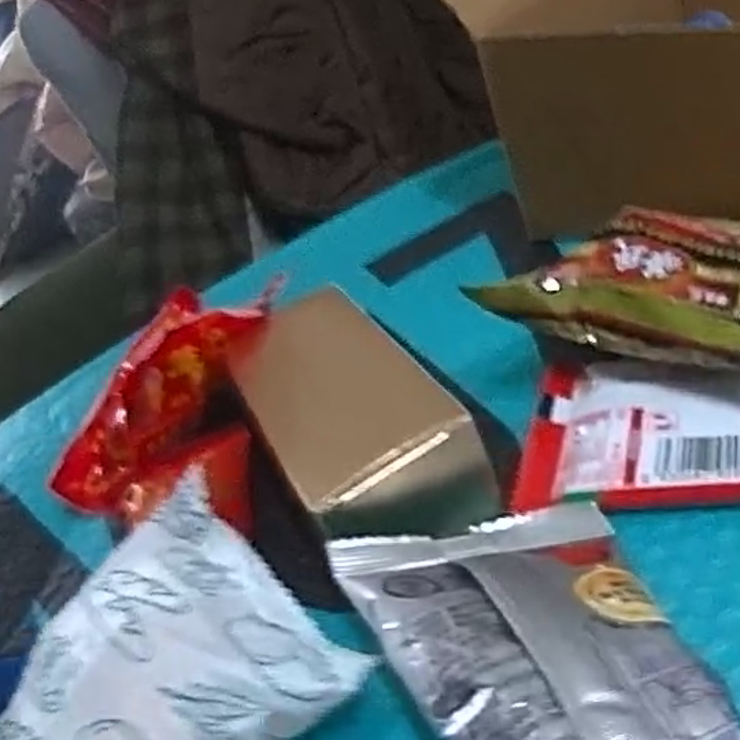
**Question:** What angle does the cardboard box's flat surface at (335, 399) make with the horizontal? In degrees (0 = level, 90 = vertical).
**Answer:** 1 degree

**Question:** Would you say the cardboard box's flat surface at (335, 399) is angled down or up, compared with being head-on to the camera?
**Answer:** Up

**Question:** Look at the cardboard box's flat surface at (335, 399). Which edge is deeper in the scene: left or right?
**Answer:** The left edge

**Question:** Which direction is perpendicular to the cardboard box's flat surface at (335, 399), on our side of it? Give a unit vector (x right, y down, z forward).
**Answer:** [-0.37, -0.76, -0.53]

